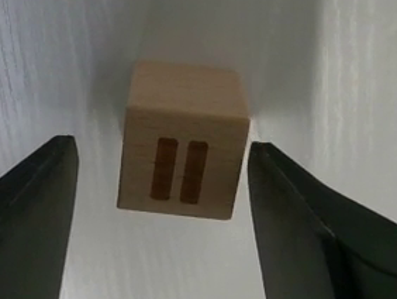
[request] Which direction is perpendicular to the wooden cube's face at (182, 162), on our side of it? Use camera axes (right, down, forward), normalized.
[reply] (-0.01, 0.44, -0.90)
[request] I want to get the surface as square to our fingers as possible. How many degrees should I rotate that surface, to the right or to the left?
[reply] turn it to the right by 5°
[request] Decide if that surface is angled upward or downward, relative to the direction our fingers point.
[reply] upward
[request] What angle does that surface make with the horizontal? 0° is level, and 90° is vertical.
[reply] 5°
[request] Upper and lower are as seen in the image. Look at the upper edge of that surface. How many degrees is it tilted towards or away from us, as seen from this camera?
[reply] towards us by 28°
